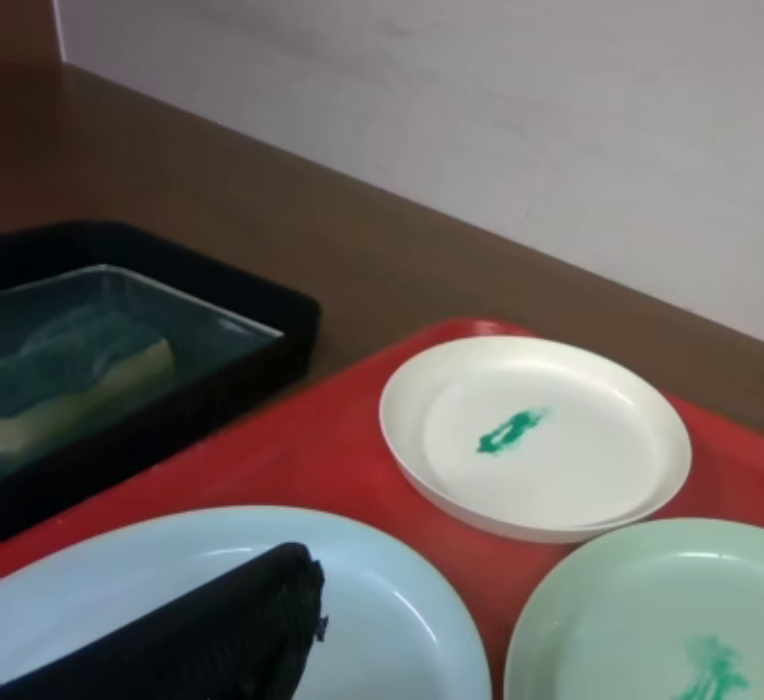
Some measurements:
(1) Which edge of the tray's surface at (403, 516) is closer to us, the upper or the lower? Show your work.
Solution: Normal (right, down, forward): [0.08, -0.85, -0.53]
Result: Lower
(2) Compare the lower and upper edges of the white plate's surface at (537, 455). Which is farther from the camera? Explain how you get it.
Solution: Normal (right, down, forward): [0.07, -0.83, -0.56]
Result: Upper
